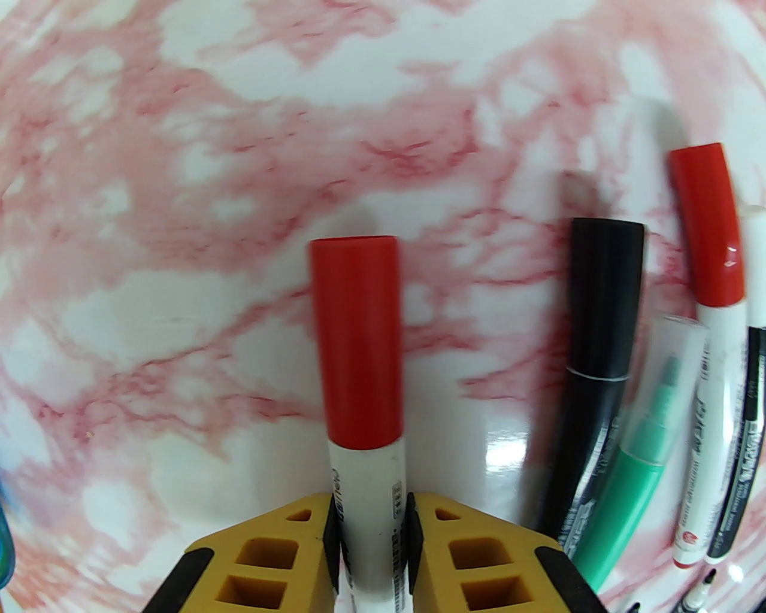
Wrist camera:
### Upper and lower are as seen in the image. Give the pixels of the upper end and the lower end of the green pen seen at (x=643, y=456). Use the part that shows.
(x=684, y=317) and (x=577, y=583)

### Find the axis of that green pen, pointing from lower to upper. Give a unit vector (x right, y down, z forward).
[0.17, -0.98, -0.12]

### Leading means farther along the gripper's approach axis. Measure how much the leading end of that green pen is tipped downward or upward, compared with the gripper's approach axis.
71° up

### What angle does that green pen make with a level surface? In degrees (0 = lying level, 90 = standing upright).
4°

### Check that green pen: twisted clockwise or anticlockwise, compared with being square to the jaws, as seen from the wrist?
Clockwise

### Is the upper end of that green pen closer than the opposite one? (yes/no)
Yes

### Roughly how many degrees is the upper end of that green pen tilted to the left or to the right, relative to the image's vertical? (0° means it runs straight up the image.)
22° right

